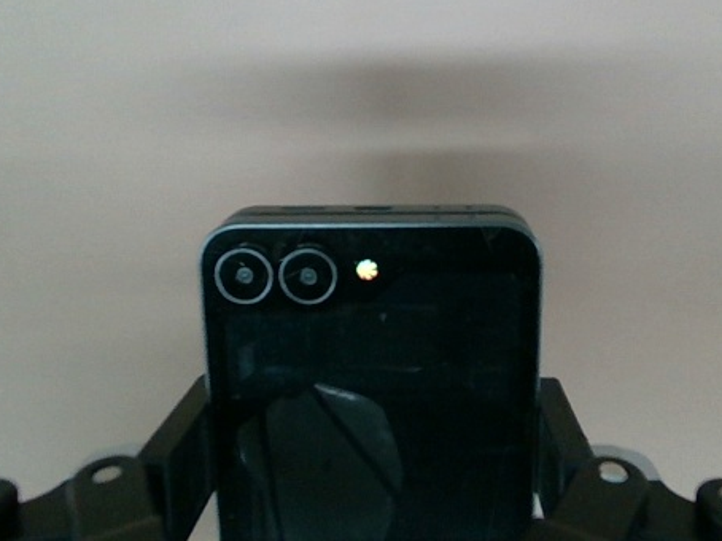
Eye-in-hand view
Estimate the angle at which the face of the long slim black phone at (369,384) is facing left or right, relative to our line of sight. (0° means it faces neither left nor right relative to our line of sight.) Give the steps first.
Normal (right, down, forward): (-0.08, 0.31, -0.95)
Result: 4° left
